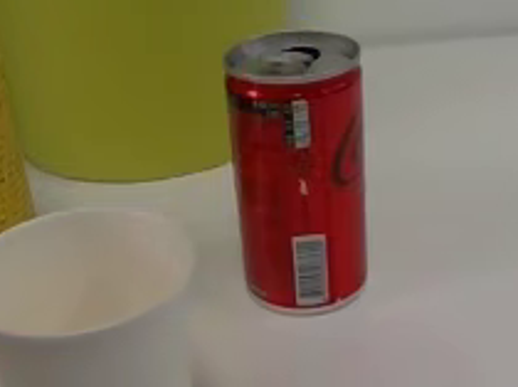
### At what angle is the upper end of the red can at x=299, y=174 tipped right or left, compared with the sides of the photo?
5 deg left.

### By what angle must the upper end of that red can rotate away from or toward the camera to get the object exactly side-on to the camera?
Turn it 26 deg away from the camera.

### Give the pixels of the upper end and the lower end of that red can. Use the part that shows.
x=286, y=32 and x=312, y=312

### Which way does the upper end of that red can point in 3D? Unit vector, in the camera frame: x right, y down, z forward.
(-0.10, -0.89, -0.44)

